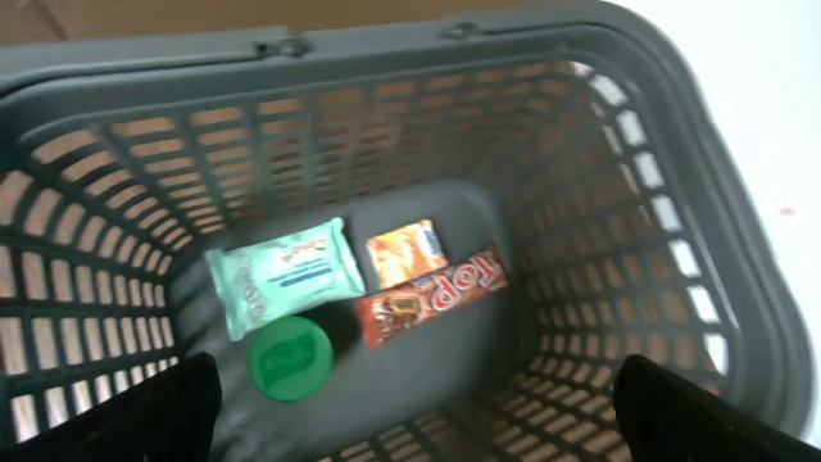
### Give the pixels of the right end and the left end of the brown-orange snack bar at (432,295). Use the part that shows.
(504,264) and (359,326)

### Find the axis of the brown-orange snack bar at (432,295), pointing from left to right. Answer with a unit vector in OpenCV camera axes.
[0.89, -0.32, 0.34]

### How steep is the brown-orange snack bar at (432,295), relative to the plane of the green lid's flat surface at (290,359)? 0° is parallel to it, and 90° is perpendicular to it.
1°.

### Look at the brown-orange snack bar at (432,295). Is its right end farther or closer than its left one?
Farther.

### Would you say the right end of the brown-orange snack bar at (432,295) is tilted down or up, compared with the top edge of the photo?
Up.

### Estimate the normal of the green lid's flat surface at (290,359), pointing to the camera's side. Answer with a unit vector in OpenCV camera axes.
[0.28, -0.24, -0.93]

